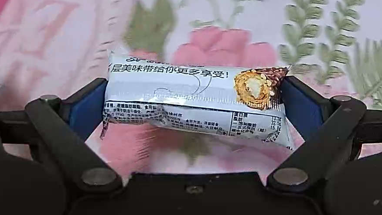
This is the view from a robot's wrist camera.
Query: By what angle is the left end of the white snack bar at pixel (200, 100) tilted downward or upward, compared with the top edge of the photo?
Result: Upward by 6°.
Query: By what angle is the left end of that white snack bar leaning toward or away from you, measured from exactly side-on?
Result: 0°.
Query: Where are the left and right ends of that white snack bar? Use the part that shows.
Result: (103, 87) and (298, 108)
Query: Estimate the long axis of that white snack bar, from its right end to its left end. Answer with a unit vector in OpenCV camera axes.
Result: x=-0.99, y=-0.12, z=0.02
